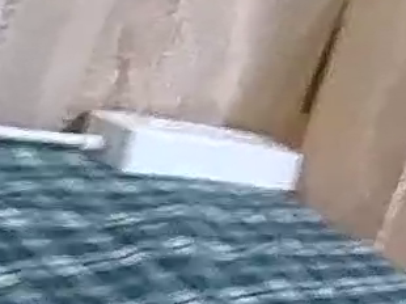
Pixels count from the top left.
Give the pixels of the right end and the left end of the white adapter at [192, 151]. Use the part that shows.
[300, 172] and [83, 136]
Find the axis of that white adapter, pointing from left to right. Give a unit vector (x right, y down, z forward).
[0.68, 0.09, 0.73]
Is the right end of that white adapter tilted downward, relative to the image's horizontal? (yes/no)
Yes
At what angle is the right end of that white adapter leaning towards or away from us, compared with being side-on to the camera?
47 degrees away from us
